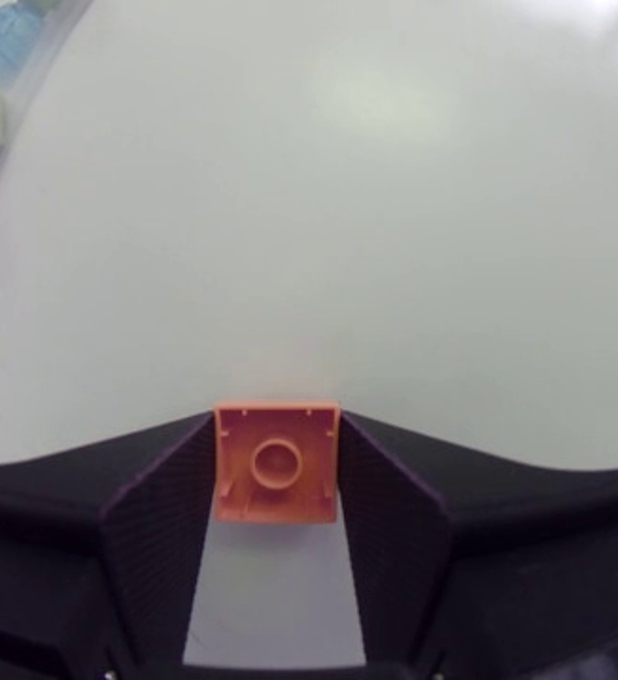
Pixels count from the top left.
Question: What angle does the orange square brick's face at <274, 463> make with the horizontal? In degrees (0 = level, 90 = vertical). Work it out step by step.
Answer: Normal (right, down, forward): x=0.01, y=0.06, z=-1.00
Up: x=-0.02, y=-0.05, z=-1.00
Result: 6°

